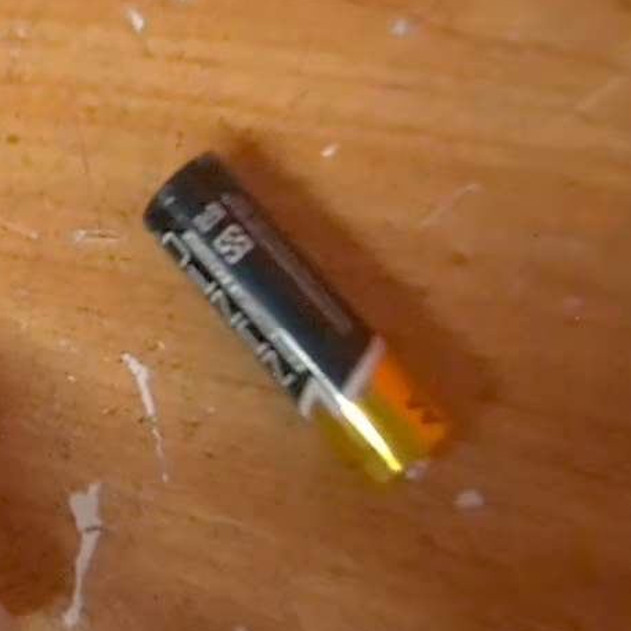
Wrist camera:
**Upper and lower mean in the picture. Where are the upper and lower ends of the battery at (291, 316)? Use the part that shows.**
(172, 176) and (417, 465)

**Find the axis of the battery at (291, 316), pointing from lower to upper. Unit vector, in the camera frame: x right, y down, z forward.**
x=-0.65, y=-0.75, z=0.11

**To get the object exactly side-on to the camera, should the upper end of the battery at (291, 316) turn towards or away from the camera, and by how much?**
Turn it towards the camera by 8°.

